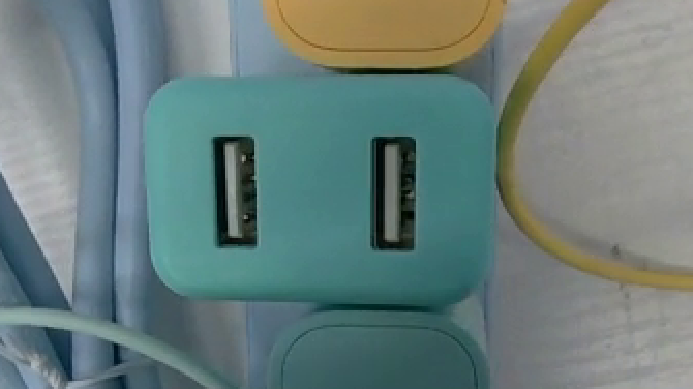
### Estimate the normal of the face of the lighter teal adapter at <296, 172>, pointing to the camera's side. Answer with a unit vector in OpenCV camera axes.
[-0.01, 0.12, -0.99]

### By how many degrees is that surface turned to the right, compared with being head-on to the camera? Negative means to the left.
-4

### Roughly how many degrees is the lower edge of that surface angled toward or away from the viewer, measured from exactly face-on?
away from the viewer by 6 degrees

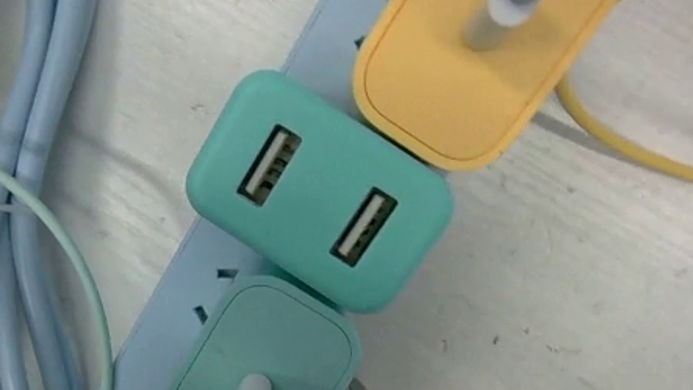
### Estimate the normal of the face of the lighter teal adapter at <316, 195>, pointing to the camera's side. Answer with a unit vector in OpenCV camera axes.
[0.03, 0.05, -1.00]

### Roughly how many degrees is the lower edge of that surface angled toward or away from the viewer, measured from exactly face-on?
away from the viewer by 3 degrees

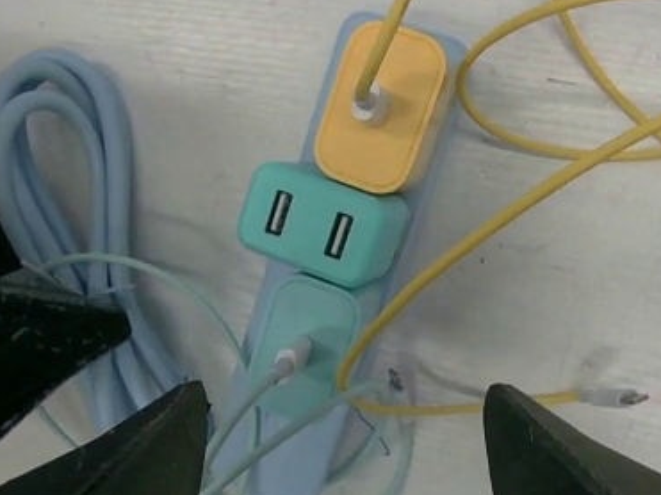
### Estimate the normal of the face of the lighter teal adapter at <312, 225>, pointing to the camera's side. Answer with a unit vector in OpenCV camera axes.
[-0.27, 0.05, -0.96]

